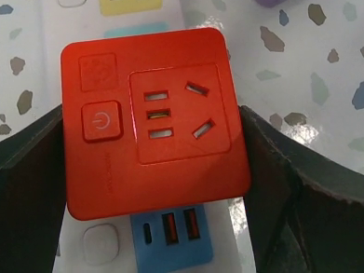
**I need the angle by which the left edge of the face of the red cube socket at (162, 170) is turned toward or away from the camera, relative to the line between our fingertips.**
toward the camera by 2°

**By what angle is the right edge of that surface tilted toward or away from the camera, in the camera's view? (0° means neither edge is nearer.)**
away from the camera by 1°

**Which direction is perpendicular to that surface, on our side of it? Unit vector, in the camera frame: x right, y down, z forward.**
[0.07, -0.04, -1.00]

